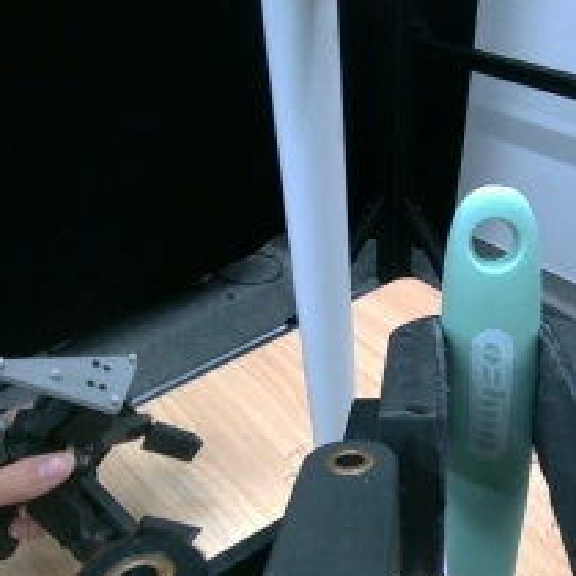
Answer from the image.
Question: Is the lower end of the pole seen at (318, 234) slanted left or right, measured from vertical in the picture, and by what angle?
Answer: Right by 5 degrees.

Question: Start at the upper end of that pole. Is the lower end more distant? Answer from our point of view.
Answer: Yes.

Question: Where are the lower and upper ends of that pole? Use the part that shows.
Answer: (337, 443) and (297, 1)

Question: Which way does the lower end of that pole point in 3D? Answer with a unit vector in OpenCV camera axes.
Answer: [0.10, 0.79, 0.60]

